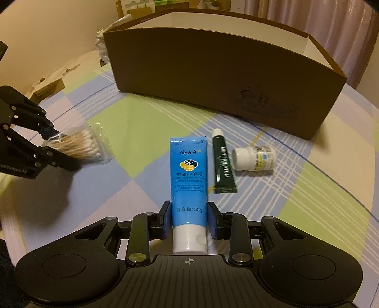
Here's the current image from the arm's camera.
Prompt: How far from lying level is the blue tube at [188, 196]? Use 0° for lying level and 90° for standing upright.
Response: 3 degrees

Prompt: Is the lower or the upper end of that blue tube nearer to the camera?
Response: lower

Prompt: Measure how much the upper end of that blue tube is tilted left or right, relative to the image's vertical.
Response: left by 1 degree

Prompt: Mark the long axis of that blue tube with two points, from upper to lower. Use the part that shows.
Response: [188, 137] and [189, 254]

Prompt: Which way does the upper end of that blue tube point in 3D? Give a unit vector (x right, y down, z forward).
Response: x=-0.01, y=-0.82, z=0.58

